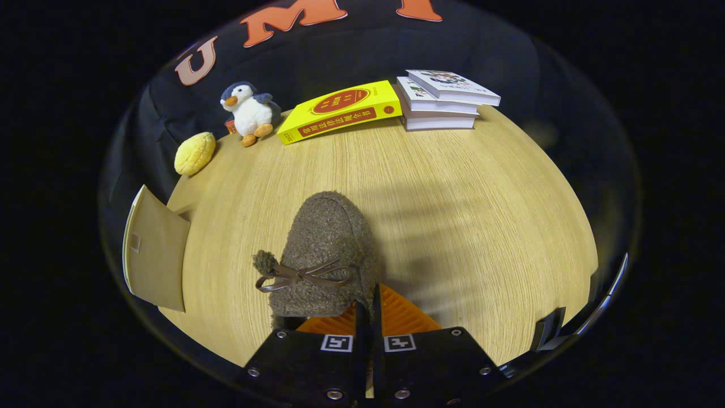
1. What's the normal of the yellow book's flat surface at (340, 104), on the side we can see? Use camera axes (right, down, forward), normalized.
x=-0.29, y=-0.49, z=-0.82
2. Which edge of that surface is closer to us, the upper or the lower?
lower
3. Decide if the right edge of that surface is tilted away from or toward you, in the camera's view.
toward
